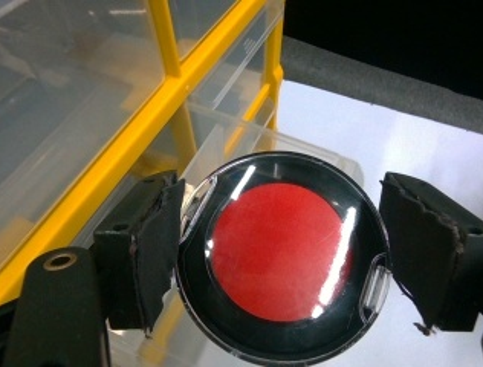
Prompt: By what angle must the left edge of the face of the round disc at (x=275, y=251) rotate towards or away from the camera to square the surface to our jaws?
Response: Turn it away from the camera by 1°

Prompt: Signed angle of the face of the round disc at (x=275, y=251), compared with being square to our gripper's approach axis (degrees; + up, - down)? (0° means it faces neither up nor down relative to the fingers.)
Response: 41

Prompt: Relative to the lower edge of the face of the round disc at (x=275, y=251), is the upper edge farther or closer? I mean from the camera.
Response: Farther

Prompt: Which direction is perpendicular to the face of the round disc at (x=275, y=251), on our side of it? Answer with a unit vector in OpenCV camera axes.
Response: [0.00, -0.41, -0.91]

